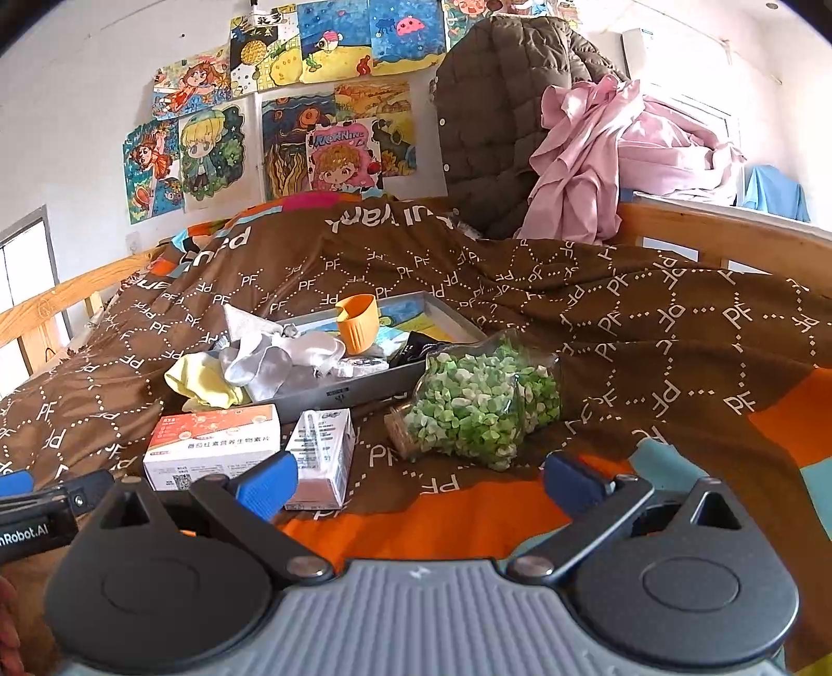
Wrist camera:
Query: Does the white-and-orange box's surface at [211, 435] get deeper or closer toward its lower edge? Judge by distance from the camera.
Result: closer
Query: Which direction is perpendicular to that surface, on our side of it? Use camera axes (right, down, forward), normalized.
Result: x=0.03, y=-0.93, z=-0.37
